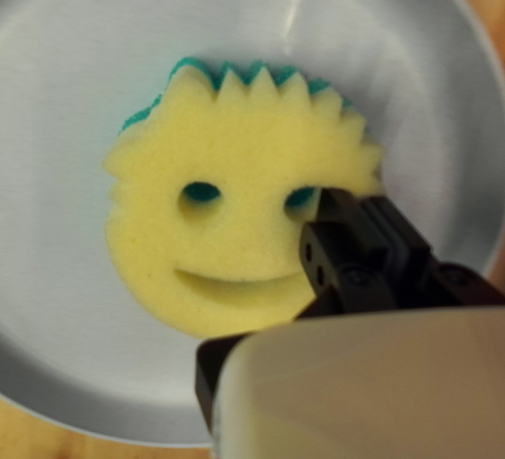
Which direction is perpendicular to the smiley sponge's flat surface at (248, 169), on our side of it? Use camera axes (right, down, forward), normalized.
x=0.17, y=0.42, z=-0.89
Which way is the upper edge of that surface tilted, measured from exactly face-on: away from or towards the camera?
towards
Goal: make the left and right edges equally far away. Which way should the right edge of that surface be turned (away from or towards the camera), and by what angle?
turn it 10° towards the camera
